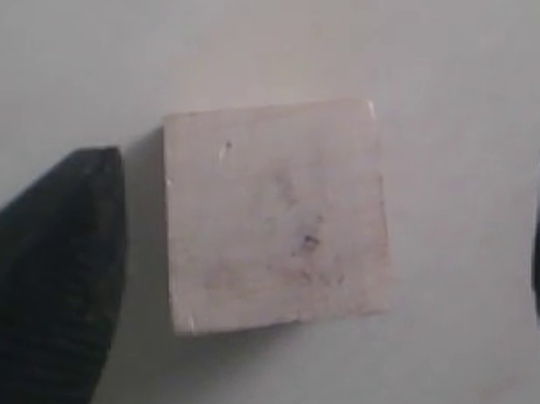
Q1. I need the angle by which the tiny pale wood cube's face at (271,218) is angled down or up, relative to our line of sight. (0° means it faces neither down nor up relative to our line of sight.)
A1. Down by 4°.

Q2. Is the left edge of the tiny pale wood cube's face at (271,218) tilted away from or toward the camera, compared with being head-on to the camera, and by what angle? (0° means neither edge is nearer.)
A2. Toward the camera by 6°.

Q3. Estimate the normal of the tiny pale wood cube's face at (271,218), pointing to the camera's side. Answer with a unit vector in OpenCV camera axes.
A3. [0.10, 0.04, -0.99]

